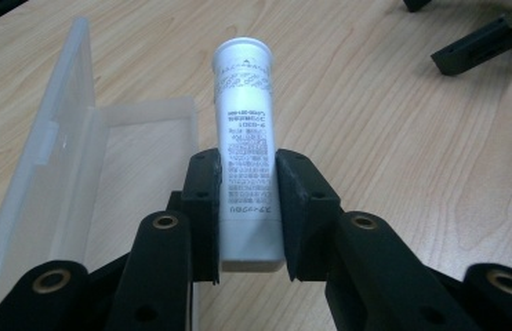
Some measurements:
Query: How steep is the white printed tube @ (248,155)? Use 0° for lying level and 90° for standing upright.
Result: 10°
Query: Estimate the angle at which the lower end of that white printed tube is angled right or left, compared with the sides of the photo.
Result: right by 3°
